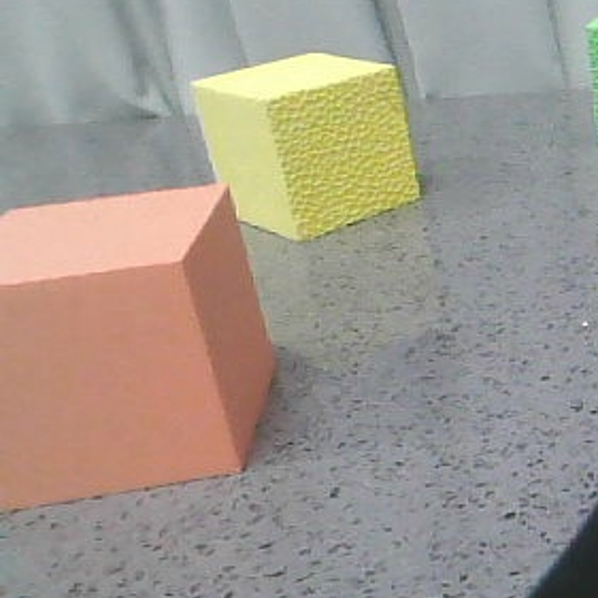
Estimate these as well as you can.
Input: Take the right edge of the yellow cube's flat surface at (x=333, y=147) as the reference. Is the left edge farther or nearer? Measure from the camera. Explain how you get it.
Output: Normal (right, down, forward): [0.49, 0.25, -0.84]
Result: nearer
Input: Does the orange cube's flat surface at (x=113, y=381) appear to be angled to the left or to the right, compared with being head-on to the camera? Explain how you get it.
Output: Normal (right, down, forward): [-0.09, 0.42, -0.90]
Result: left
